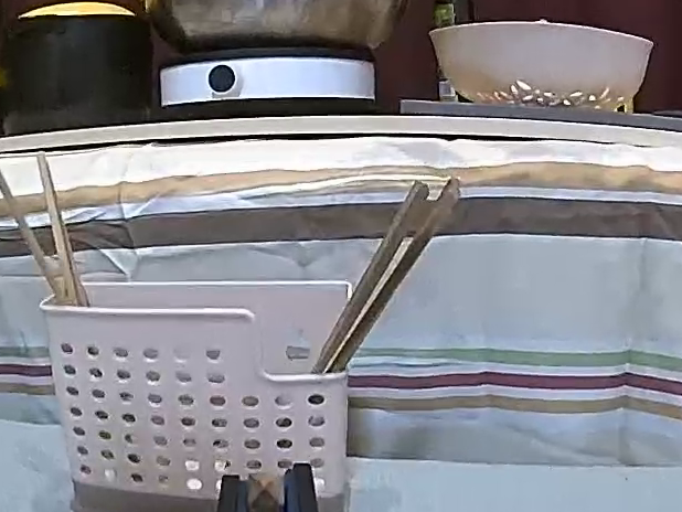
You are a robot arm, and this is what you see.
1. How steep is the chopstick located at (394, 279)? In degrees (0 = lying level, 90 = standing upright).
54°
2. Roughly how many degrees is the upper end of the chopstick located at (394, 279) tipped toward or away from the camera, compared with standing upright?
Toward by 24°
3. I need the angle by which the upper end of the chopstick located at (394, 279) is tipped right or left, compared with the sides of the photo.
Right by 34°
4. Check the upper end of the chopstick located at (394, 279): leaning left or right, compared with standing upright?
Right
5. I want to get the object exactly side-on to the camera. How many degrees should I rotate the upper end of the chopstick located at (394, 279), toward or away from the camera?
Turn it away from the camera by 34°
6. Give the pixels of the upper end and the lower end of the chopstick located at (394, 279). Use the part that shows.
(459, 181) and (328, 376)
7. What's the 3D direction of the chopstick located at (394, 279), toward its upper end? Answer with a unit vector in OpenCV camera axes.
x=0.42, y=-0.72, z=-0.56
